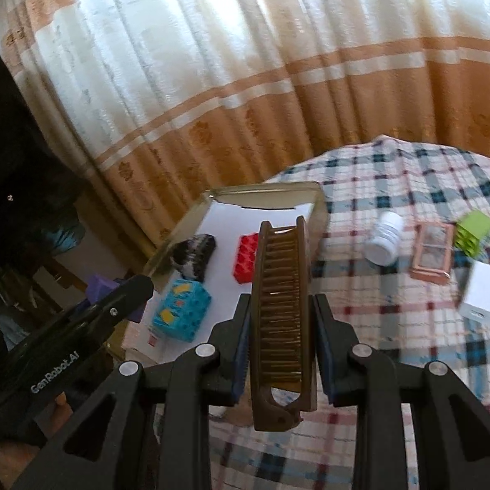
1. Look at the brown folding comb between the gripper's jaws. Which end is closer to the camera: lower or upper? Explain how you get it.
Ends: upper x=281, y=216; lower x=282, y=432
Axis, lower to upper (right, down, forward): (0.08, -0.84, 0.54)
Result: the lower end
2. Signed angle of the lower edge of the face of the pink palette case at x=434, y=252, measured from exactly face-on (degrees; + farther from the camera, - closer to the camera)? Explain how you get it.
Normal (right, down, forward): (-0.48, -0.66, -0.58)
Result: -40
